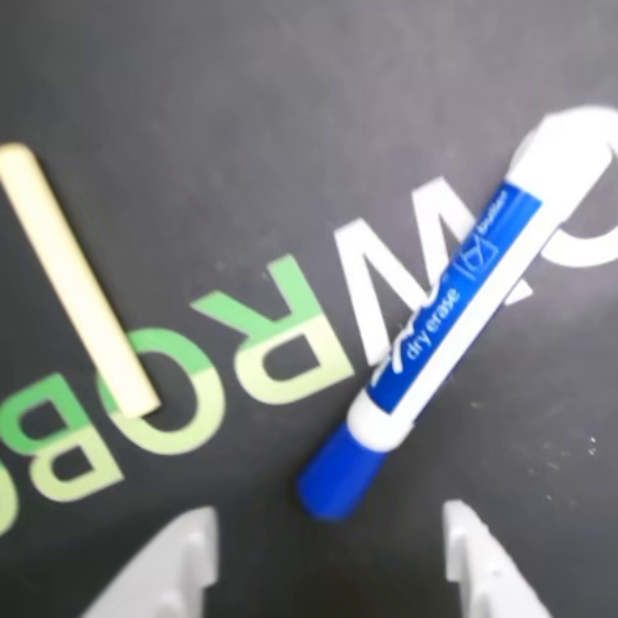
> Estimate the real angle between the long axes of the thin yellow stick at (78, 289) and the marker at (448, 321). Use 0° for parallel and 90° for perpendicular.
58°.
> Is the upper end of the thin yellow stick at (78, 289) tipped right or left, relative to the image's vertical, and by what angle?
Left by 27°.
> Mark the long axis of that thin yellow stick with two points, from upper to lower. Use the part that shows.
(6, 144) and (145, 414)
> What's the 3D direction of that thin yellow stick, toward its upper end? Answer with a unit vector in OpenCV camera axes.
(-0.41, -0.91, -0.04)
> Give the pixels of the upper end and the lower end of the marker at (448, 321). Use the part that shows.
(591, 126) and (309, 512)
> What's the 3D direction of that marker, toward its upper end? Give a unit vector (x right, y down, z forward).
(0.50, -0.80, -0.33)
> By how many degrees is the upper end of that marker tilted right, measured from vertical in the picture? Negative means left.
36
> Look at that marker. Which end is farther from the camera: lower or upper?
Lower.
